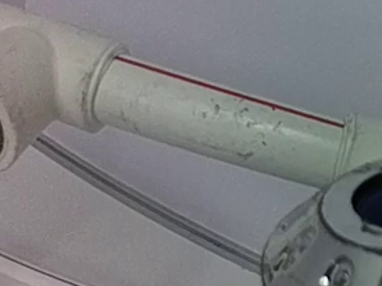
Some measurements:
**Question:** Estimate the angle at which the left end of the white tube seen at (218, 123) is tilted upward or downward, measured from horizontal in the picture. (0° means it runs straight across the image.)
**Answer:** upward by 17°

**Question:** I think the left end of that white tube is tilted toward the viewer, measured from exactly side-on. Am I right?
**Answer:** no

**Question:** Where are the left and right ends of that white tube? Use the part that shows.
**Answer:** (99, 84) and (338, 158)

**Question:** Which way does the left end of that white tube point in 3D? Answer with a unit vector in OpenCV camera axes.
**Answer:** [-0.94, -0.28, 0.19]

